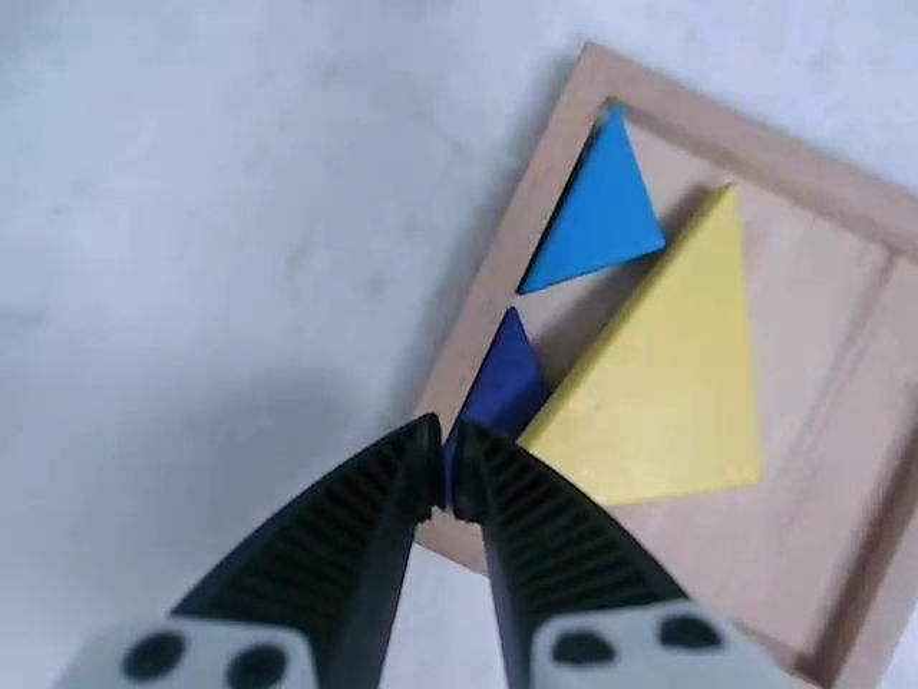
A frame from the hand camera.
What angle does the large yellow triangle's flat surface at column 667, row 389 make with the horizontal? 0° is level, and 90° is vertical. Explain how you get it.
Normal (right, down, forward): x=0.06, y=0.00, z=-1.00
Up: x=-0.01, y=0.00, z=-1.00
Result: 4 degrees.
